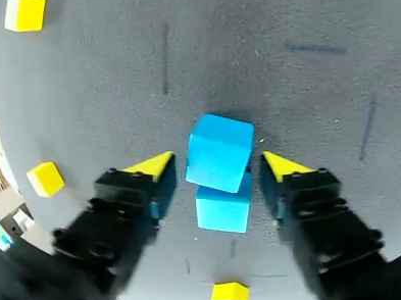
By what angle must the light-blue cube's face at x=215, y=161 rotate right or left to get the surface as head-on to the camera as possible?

Turn it 12 degrees right.

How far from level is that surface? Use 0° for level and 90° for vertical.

3 degrees.

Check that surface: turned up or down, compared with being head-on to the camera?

Down.

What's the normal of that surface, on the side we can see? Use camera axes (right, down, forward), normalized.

x=-0.25, y=0.44, z=-0.86

